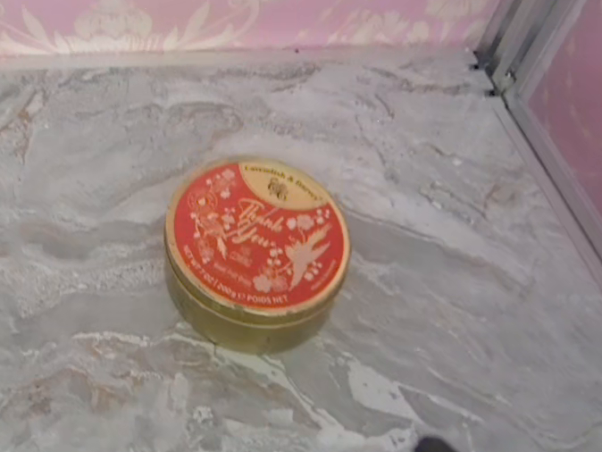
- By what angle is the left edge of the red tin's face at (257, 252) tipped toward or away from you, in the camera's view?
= toward me by 10°
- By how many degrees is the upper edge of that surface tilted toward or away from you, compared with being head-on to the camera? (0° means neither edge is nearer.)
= away from me by 36°
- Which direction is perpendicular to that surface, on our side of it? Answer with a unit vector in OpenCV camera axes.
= [0.18, -0.61, -0.77]
